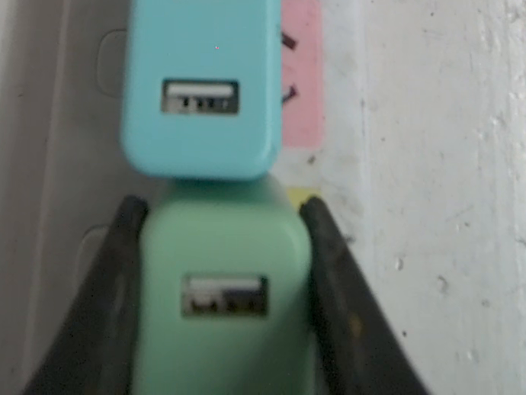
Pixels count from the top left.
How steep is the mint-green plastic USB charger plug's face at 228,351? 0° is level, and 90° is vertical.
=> 5°
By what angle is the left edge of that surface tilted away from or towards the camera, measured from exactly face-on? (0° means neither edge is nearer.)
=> 2° towards the camera
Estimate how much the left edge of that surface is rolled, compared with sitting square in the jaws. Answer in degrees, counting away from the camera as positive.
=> 0
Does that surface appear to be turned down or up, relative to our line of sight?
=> down
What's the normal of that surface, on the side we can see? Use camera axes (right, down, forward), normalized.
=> [0.09, 0.21, -0.97]
